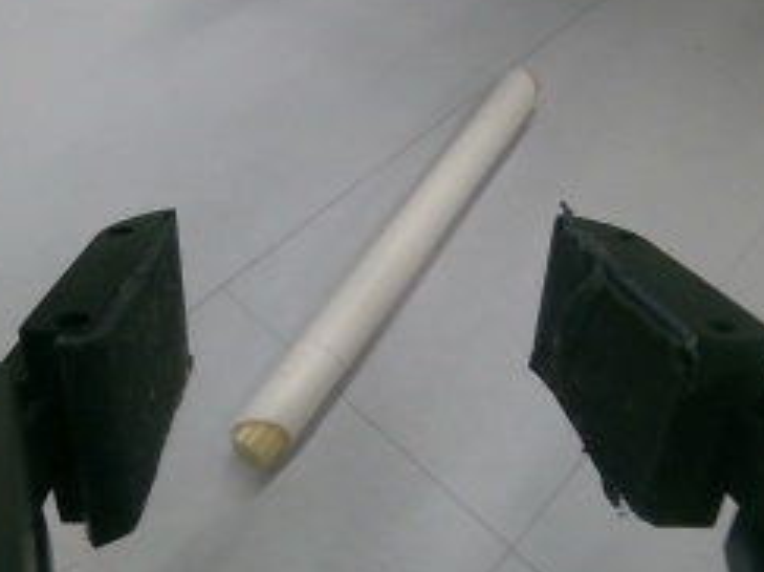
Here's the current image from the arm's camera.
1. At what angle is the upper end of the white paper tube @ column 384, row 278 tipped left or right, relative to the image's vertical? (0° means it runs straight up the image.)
right by 37°
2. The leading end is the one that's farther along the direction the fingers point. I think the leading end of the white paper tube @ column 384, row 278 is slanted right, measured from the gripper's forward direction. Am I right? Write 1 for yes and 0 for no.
1
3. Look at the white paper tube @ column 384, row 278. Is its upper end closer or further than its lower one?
further
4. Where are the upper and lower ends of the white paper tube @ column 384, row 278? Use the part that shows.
column 533, row 77 and column 246, row 463
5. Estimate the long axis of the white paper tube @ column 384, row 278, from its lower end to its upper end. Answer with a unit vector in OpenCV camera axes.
(0.49, -0.67, 0.56)
